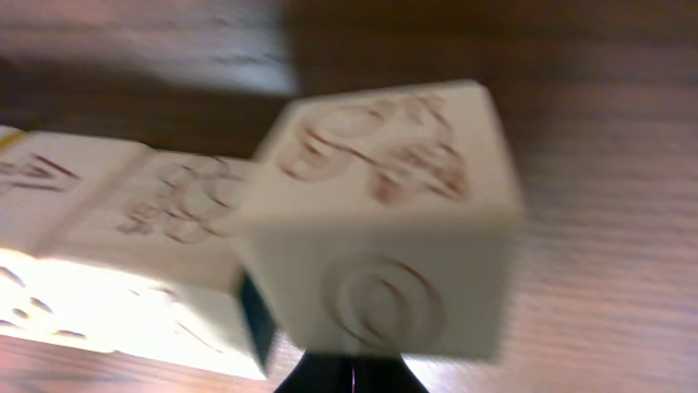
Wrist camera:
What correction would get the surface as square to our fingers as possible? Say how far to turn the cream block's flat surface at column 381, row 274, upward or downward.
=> Turn it 12° up
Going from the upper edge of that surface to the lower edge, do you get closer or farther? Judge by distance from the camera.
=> Farther
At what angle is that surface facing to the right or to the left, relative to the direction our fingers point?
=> 7° left
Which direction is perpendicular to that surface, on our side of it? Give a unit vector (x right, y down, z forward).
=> [-0.13, 0.59, -0.80]
